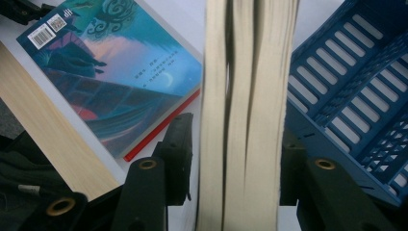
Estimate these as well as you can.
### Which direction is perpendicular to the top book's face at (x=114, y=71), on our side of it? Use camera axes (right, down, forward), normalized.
[-0.03, -0.21, -0.98]

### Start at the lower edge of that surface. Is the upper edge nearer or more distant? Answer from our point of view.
more distant

